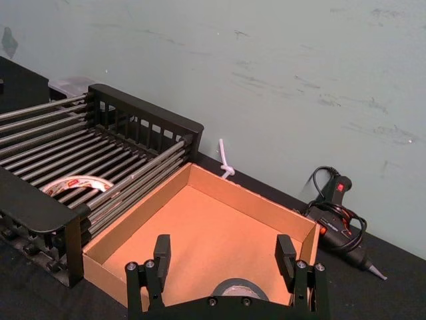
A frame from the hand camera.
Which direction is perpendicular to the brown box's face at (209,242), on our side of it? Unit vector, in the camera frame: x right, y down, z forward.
[0.23, -0.83, -0.50]
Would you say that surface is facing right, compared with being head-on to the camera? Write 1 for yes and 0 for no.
1
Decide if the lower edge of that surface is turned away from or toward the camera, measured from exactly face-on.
Toward the camera
